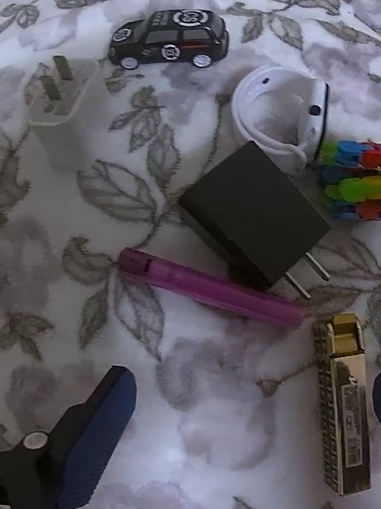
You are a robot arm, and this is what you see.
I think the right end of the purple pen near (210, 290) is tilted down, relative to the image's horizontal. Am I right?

yep

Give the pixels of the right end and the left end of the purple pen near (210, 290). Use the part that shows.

(302, 321) and (118, 258)

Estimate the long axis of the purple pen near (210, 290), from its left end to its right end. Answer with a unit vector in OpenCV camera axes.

x=0.94, y=0.33, z=-0.06

